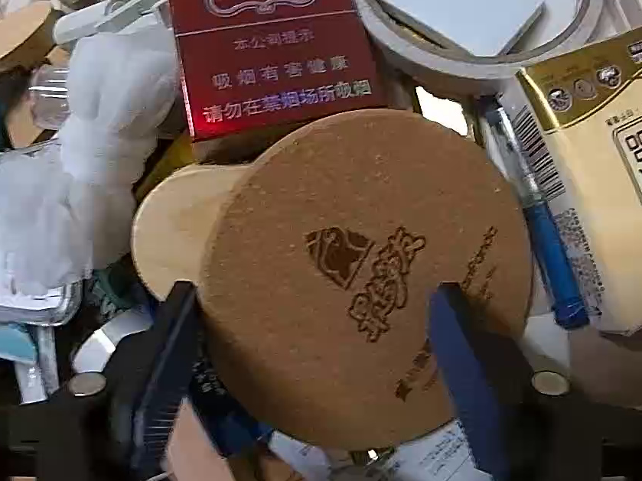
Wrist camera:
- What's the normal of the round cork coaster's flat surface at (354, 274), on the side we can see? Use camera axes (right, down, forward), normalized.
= x=0.16, y=0.21, z=-0.96
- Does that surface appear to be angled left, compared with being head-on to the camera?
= Nope
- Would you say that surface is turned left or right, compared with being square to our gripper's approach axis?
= Right
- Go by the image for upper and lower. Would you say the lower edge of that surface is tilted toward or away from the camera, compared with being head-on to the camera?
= Away from the camera
